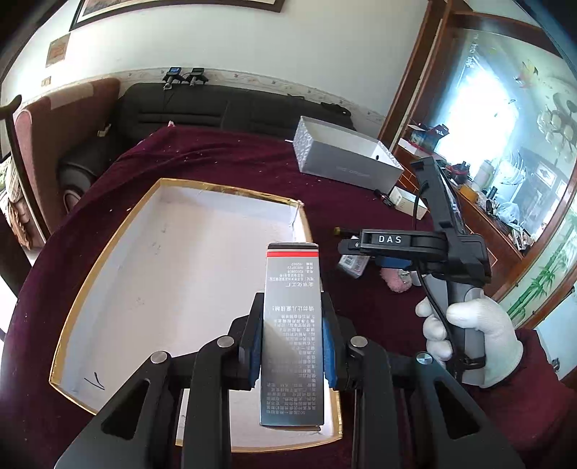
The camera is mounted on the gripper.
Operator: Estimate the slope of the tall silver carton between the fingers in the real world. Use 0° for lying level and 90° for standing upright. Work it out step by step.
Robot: Ends: upper (293, 242); lower (293, 428)
Axis, lower to upper (right, down, forward): [0.01, -0.80, 0.60]
Up: [0.29, -0.74, -0.61]
Result: 13 degrees.
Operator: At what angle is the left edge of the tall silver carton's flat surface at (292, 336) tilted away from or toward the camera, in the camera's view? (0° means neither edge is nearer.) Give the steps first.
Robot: Normal (right, down, forward): [-0.01, -0.60, -0.80]
Result: 0 degrees.
